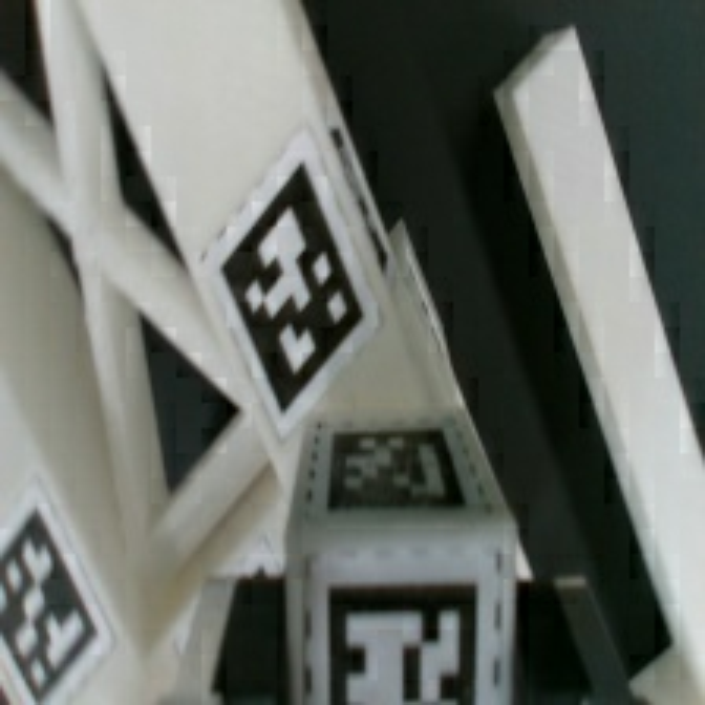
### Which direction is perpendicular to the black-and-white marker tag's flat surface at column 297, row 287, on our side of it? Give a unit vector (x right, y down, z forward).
[-0.08, 0.26, -0.96]

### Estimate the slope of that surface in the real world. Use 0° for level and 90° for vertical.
1°

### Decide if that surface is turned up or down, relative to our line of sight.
down

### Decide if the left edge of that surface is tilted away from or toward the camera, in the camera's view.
away from the camera

